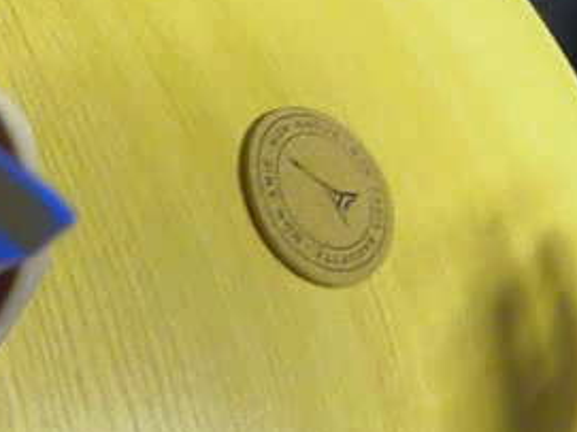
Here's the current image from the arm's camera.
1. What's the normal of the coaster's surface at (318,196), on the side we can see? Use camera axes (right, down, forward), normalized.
[0.66, -0.31, -0.69]
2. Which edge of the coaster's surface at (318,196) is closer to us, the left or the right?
Left
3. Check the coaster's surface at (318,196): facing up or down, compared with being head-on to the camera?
Up
